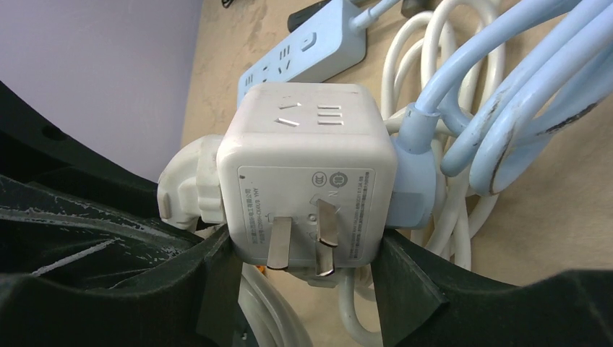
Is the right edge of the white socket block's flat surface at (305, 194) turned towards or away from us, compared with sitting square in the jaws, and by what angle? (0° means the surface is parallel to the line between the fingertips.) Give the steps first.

Normal (right, down, forward): (-0.05, 0.52, -0.85)
Line between the fingertips: (1.00, 0.00, -0.02)
Result: 2 degrees towards.

